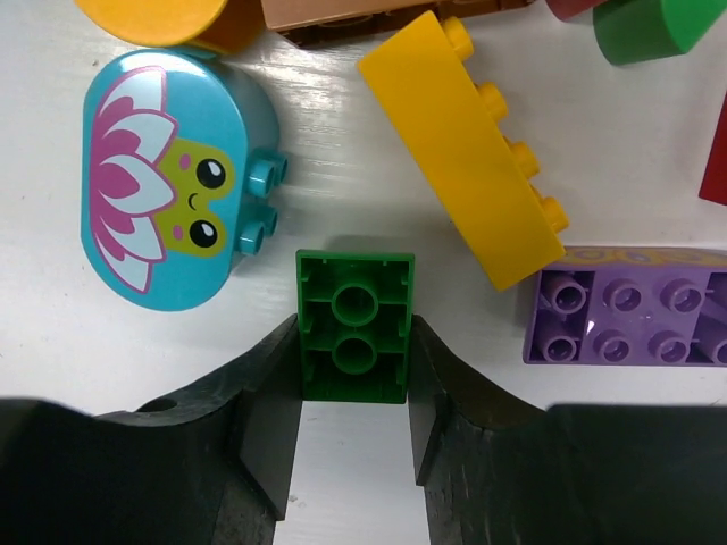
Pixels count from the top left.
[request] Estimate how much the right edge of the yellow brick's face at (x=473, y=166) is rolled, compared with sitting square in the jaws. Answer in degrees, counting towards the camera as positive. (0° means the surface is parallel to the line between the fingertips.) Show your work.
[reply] Normal (right, down, forward): x=-0.11, y=0.40, z=-0.91
Line between the fingertips: x=1.00, y=0.00, z=-0.03
Result: 5
